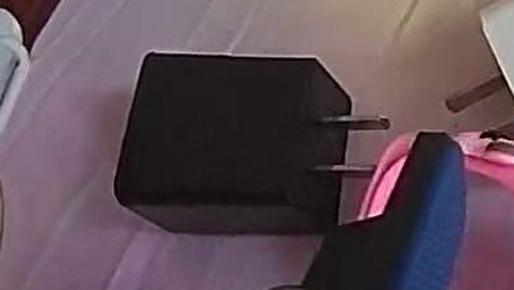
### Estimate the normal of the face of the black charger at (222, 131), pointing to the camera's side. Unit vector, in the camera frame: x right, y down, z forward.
x=-0.41, y=-0.35, z=-0.84

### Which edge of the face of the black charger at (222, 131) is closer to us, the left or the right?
Right.

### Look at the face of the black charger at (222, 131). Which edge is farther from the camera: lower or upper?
Upper.

